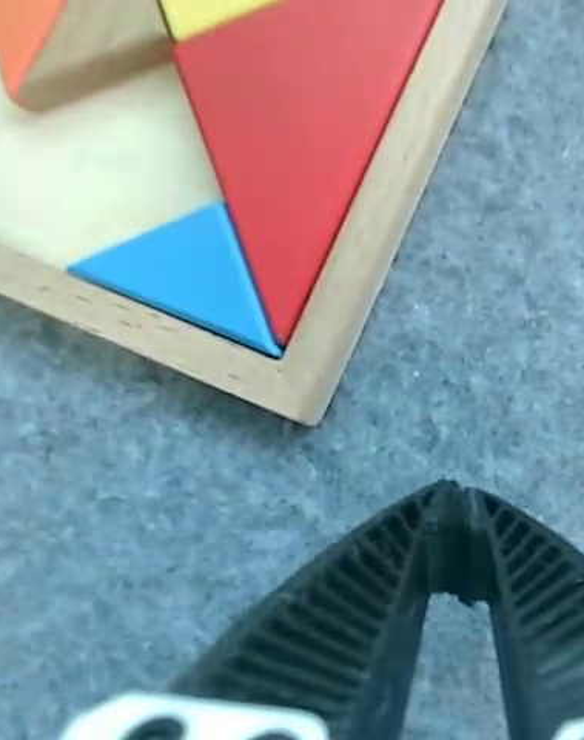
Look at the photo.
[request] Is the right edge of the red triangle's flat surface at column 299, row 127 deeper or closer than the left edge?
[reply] closer
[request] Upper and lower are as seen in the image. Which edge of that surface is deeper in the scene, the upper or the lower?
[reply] upper
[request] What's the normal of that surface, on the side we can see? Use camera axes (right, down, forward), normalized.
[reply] x=-0.33, y=-0.13, z=-0.94
